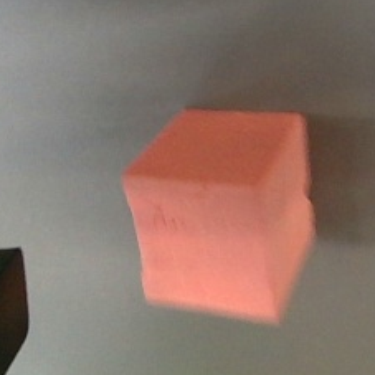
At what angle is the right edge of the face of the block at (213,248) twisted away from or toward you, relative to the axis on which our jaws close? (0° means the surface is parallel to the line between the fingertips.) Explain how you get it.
Normal (right, down, forward): (-0.43, 0.42, -0.80)
Line between the fingertips: (0.99, 0.00, -0.10)
Result: Toward me by 21°
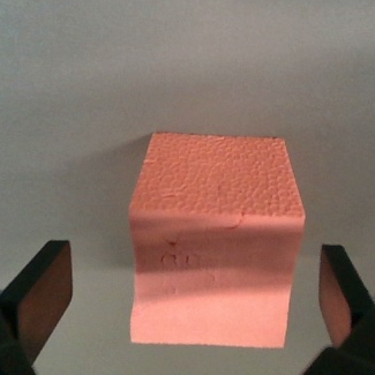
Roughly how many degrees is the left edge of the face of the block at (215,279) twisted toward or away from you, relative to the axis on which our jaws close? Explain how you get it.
Normal (right, down, forward): (-0.06, 0.51, -0.86)
Line between the fingertips: (1.00, -0.01, -0.09)
Result: Toward me by 1°
